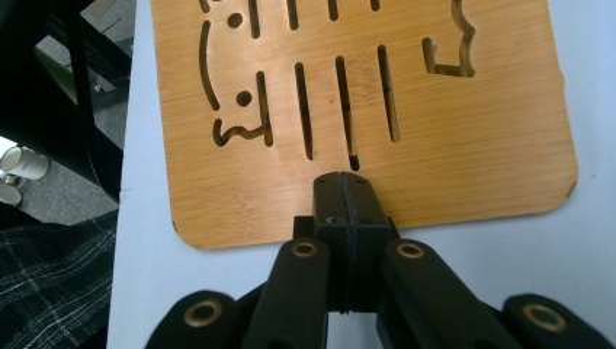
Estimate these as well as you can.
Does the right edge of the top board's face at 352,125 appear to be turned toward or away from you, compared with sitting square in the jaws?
Toward me.
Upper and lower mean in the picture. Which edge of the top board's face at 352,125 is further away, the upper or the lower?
The upper edge.
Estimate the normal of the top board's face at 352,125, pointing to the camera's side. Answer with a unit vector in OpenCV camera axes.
x=-0.19, y=-0.25, z=-0.95
